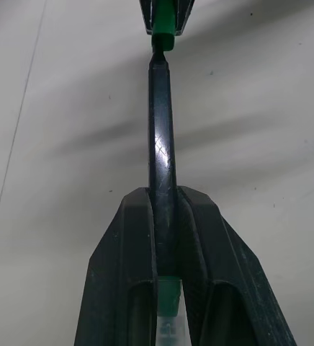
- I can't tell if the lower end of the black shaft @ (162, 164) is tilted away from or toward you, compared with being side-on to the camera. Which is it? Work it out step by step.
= Ends: lower (166, 275); upper (157, 51)
Axis, upper to lower (right, down, forward): x=0.02, y=0.90, z=-0.43
Result: Toward.
